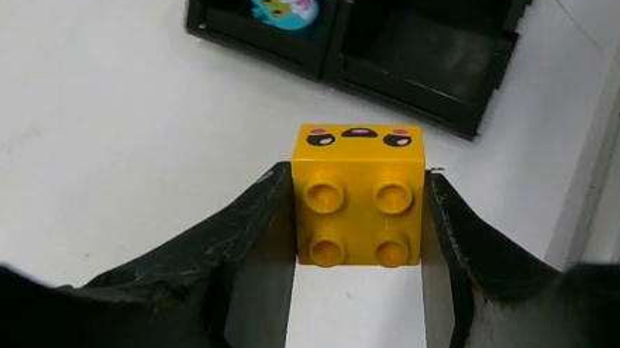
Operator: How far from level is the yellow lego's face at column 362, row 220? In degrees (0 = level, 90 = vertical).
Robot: 50 degrees
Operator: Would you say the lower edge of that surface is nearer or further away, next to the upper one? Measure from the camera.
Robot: further away
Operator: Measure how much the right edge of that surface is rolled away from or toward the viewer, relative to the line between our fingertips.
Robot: away by 3 degrees
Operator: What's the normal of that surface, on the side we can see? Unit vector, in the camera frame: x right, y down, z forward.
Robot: [-0.07, 0.44, -0.89]
